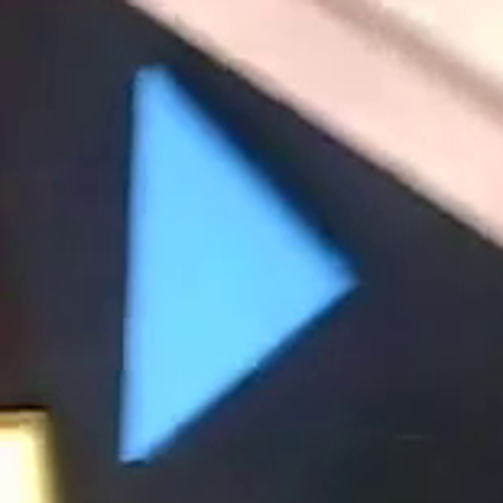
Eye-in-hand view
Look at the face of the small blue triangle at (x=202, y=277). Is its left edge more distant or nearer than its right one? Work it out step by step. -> Normal (right, down, forward): (-0.13, 0.23, -0.96)
Result: More distant
